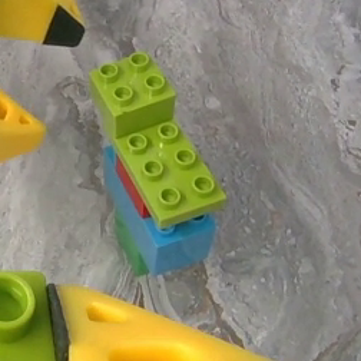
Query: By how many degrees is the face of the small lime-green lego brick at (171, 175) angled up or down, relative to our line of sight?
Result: 29° up
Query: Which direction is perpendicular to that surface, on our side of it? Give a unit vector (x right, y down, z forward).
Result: x=0.07, y=-0.48, z=-0.87
